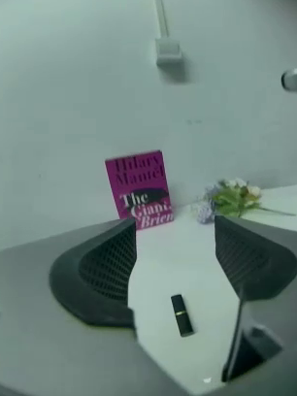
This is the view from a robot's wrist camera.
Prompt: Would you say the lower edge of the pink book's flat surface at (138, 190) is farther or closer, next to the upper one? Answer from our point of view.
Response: farther

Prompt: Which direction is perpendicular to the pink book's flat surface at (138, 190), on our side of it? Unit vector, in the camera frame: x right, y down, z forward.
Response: [0.13, 0.39, -0.91]

